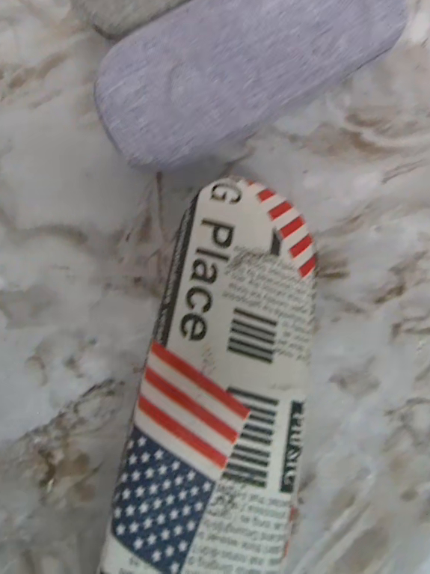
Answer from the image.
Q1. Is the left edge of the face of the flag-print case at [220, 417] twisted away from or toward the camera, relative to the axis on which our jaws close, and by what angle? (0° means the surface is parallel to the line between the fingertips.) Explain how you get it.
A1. Normal (right, down, forward): x=0.30, y=-0.07, z=-0.95
Line between the fingertips: x=1.00, y=-0.01, z=0.01
Result: 17 degrees toward

